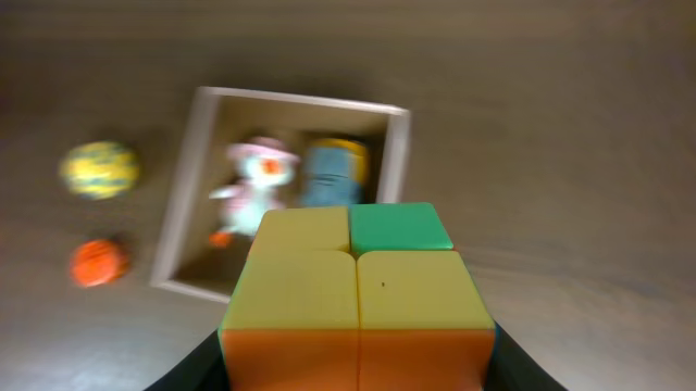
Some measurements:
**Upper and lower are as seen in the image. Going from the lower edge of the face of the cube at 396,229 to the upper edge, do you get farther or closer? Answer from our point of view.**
farther

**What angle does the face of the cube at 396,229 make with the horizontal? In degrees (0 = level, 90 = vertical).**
51°

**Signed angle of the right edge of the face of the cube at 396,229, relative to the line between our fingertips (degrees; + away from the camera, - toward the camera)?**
-1

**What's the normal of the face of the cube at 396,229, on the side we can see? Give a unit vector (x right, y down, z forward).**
[0.00, -0.88, -0.48]

